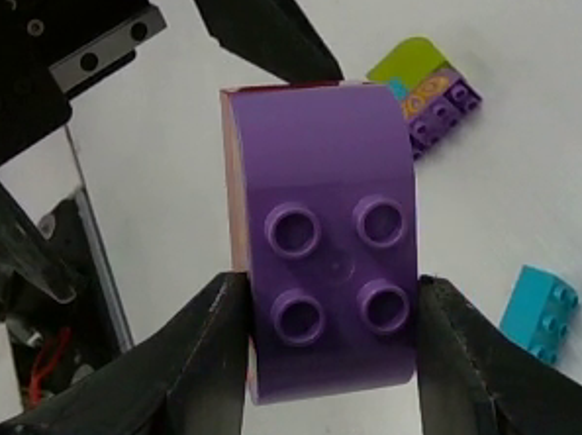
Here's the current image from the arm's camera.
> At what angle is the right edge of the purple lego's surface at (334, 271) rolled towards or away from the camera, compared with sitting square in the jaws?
11 degrees away.
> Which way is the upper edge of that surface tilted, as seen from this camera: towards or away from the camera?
Towards.
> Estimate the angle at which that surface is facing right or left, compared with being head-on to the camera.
10 degrees right.
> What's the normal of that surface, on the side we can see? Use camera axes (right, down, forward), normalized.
[0.11, 0.19, -0.98]
